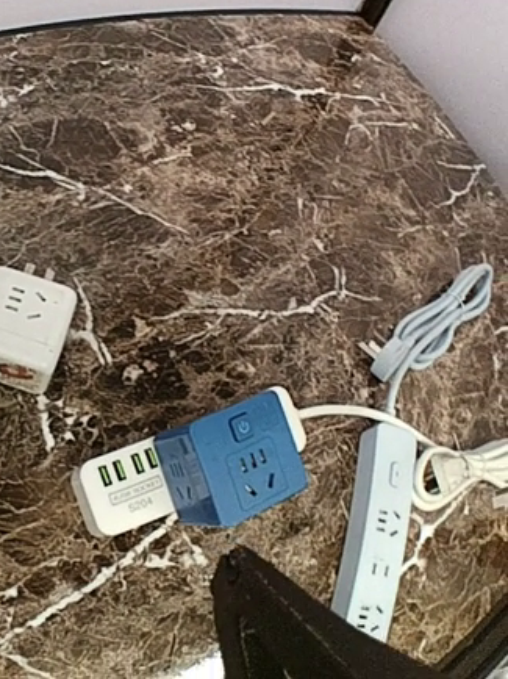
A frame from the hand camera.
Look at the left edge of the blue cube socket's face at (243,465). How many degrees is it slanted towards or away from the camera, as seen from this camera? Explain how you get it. Normal (right, down, forward): (0.48, -0.28, -0.83)
Result: 28° towards the camera
